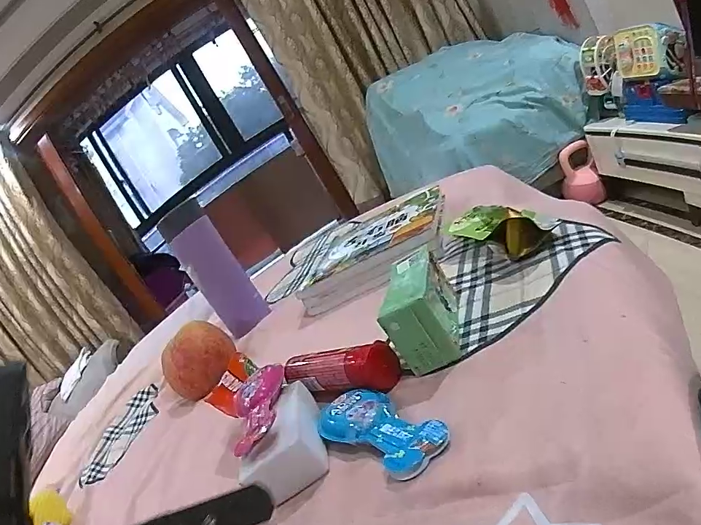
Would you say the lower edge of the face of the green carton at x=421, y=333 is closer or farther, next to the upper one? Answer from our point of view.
farther
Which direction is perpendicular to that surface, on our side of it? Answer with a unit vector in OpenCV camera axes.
[-0.16, 0.35, -0.92]
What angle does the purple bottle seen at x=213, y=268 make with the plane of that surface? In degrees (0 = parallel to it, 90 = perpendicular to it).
2 degrees
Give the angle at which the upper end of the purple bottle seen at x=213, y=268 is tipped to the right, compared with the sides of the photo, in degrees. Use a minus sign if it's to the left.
-33
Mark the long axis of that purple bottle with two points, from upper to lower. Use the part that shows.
x=176, y=207 and x=253, y=328
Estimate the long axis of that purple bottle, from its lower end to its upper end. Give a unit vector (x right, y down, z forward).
[-0.49, -0.85, -0.20]
